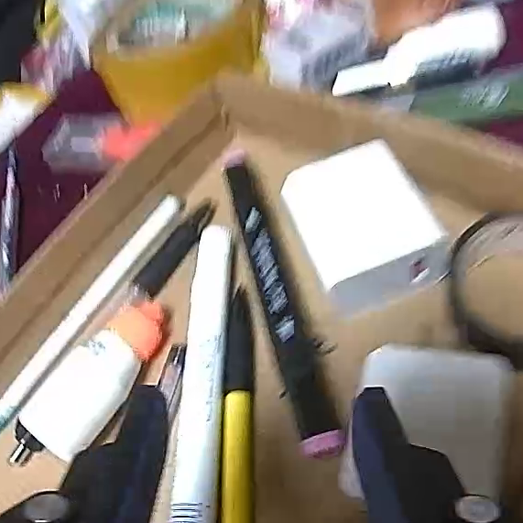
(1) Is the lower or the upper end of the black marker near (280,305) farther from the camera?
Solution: the upper end
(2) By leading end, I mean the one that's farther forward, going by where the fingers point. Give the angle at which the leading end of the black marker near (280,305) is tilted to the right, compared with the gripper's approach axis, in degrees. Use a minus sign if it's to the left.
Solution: -16
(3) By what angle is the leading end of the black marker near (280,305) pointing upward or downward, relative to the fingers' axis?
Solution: upward by 36 deg
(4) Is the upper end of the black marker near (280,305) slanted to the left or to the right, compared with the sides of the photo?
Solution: to the left
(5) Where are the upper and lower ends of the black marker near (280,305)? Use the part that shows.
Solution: (235,163) and (324,448)
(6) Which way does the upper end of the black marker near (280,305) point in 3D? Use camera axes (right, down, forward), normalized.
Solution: (-0.23, -0.76, 0.60)
